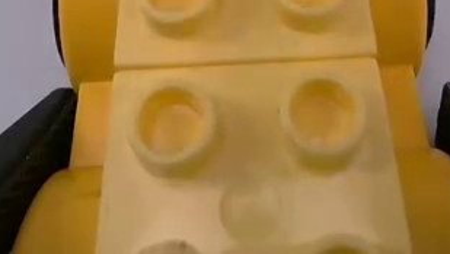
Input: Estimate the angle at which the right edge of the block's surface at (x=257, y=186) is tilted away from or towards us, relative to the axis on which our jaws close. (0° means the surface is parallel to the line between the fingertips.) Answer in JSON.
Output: {"direction": "towards", "degrees": 2}
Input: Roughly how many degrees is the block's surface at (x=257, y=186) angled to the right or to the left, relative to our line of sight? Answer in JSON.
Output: {"direction": "left", "degrees": 2}
